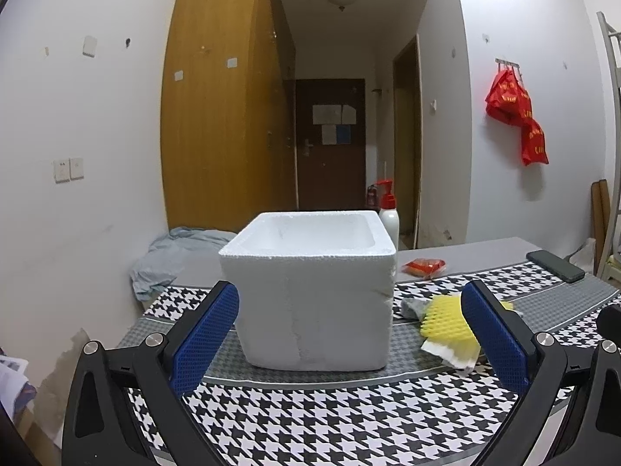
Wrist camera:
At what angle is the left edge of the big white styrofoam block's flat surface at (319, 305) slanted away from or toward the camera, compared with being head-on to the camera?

4° away

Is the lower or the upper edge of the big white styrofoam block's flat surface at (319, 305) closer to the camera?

upper

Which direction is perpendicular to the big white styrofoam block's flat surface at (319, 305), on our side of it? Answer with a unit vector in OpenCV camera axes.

(-0.09, 0.32, -0.94)

